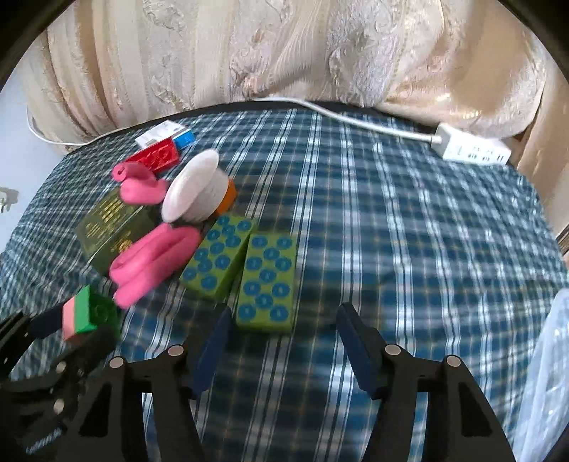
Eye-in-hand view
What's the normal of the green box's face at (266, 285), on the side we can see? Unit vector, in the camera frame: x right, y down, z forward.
(-0.05, -0.61, -0.79)

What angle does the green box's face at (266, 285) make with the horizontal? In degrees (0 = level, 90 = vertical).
0°.

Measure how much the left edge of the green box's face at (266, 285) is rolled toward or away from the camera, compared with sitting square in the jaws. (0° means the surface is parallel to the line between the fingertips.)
3° away.

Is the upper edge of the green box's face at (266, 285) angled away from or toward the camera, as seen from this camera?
Away.

